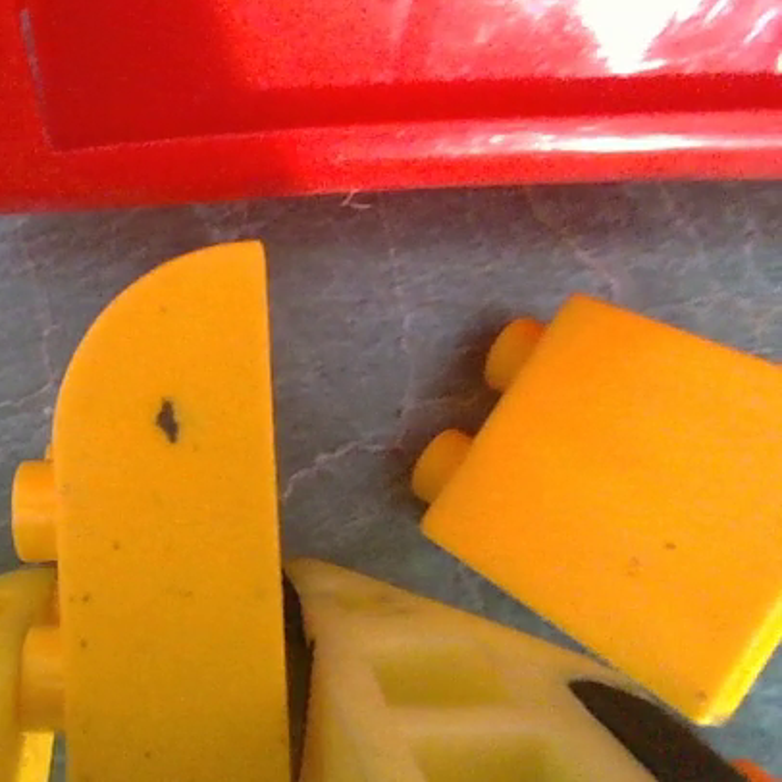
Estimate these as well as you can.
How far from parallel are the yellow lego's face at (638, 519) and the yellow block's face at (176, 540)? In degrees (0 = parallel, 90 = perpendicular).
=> 39 degrees
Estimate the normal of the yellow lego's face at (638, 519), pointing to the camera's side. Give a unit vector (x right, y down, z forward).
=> (-0.33, -0.24, -0.91)
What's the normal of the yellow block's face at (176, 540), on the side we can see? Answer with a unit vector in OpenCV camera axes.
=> (0.28, 0.04, -0.96)
